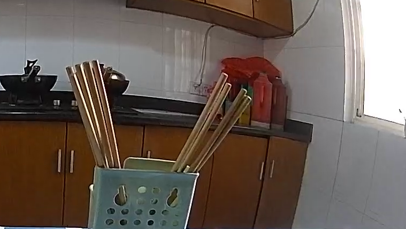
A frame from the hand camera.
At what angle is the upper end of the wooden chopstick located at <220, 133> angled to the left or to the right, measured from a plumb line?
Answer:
To the right by 29 degrees.
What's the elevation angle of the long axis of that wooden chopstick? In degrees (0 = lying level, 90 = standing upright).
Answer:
61 degrees.
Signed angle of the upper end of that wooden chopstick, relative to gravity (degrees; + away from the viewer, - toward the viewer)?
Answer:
-3
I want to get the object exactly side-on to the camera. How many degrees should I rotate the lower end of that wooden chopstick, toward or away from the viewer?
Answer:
Turn it toward the viewer by 6 degrees.
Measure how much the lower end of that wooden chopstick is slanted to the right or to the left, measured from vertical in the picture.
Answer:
To the left by 36 degrees.
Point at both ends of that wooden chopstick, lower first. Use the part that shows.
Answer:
<191, 173> and <249, 92>
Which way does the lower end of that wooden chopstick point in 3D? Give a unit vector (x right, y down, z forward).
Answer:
x=-0.59, y=0.80, z=0.09
